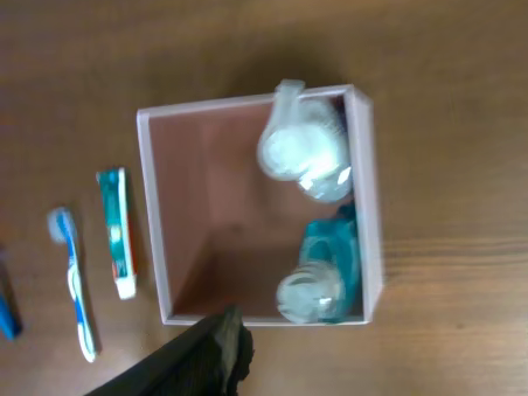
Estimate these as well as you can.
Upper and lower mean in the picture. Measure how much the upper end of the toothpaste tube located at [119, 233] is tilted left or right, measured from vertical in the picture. 7° left
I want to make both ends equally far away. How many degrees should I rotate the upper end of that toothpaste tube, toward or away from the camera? 0°
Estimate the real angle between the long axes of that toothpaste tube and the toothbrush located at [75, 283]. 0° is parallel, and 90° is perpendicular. 7°
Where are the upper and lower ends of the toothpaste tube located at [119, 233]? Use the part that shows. [110, 169] and [127, 298]
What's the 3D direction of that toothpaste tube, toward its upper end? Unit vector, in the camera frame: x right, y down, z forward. x=-0.14, y=-0.99, z=0.03
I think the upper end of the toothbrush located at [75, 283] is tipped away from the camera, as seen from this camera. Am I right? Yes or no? No
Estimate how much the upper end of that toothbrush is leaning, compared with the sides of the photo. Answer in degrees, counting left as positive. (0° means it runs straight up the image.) 10
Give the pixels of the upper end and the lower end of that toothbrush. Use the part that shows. [61, 207] and [89, 362]
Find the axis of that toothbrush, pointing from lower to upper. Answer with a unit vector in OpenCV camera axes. x=-0.13, y=-0.99, z=-0.08
